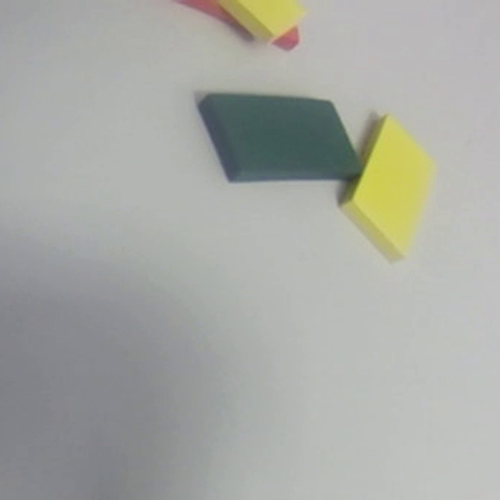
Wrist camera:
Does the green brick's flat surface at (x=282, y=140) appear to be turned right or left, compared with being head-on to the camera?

Right

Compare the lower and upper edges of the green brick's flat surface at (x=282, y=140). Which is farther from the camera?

The upper edge

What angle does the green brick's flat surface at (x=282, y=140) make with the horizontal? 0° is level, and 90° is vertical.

1 deg

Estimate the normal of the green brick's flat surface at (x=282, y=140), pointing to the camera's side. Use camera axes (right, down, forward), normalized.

[0.54, -0.33, -0.77]

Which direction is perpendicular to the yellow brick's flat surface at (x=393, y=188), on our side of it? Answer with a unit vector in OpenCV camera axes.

[0.53, -0.35, -0.77]

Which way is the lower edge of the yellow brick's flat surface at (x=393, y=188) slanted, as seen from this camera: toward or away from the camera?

Toward the camera

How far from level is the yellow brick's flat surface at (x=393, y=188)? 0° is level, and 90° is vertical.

1 deg

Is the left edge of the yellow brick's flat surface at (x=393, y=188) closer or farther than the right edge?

Closer

